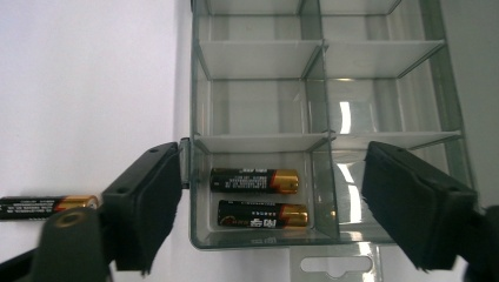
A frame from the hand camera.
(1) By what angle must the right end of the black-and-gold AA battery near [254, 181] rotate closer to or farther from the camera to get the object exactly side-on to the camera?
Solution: turn it farther from the camera by 4 degrees
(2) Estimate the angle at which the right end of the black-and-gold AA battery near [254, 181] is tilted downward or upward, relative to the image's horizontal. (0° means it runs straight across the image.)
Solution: down by 2 degrees
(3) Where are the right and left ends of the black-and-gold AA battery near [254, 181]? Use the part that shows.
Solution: [298, 182] and [210, 179]
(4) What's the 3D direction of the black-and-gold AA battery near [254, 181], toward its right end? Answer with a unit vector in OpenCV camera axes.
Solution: x=1.00, y=0.02, z=-0.09
